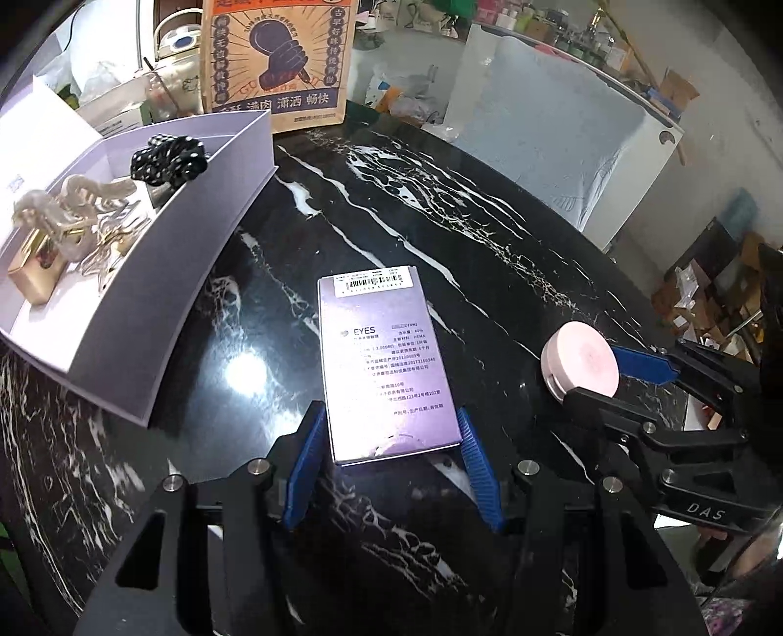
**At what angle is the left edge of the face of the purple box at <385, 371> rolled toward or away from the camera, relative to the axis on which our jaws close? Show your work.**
Normal (right, down, forward): [0.03, -0.55, -0.83]
Line between the fingertips: [1.00, 0.01, 0.02]
Result: 1° toward.

